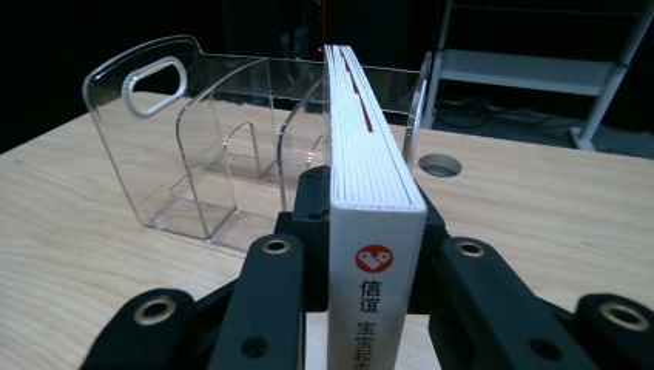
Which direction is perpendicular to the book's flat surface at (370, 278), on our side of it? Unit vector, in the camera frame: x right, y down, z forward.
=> (0.00, 0.47, -0.88)
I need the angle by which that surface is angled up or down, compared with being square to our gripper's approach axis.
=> 10° down
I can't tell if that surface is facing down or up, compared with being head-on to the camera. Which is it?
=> Down
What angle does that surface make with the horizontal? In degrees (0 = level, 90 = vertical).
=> 80°
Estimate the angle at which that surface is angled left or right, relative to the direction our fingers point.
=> 0°
